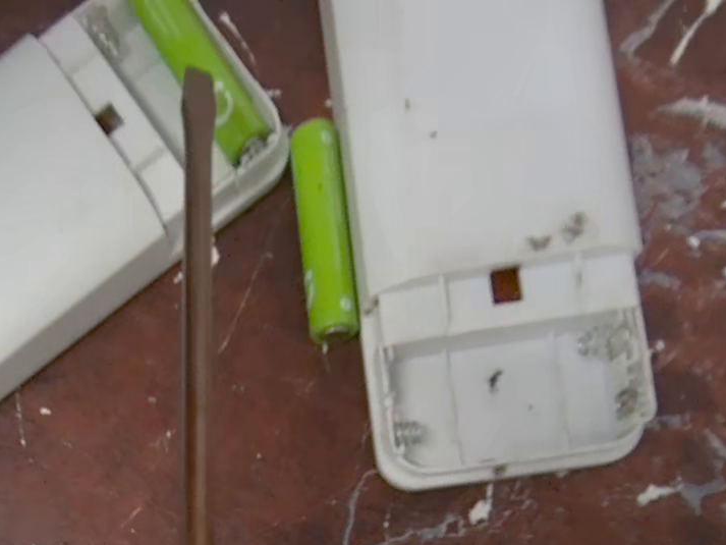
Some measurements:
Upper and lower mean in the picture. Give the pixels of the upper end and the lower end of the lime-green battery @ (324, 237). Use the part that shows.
(311, 120) and (335, 342)
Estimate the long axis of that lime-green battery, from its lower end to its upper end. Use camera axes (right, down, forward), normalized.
(-0.16, -0.89, 0.43)
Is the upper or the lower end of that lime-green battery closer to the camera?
Lower
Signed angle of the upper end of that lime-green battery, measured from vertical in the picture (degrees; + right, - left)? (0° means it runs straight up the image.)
-6
